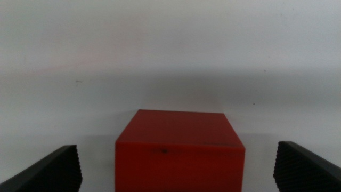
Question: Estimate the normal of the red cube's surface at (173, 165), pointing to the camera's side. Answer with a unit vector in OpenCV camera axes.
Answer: (-0.01, 0.16, -0.99)

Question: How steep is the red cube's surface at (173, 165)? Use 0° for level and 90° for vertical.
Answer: 4 degrees

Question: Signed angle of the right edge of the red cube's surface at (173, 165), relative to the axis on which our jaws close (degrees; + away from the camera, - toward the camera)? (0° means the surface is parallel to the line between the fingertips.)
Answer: -1

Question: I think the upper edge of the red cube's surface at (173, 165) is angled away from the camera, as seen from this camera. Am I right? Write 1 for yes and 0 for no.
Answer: 0

